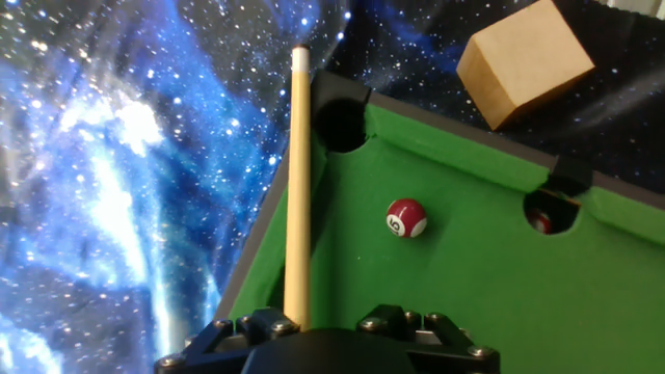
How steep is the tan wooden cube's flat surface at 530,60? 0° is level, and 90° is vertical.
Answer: 0°
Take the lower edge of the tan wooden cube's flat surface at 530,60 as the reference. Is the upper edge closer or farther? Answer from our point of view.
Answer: farther
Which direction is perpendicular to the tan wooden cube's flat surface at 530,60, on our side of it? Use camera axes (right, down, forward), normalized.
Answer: x=-0.07, y=-0.15, z=-0.99
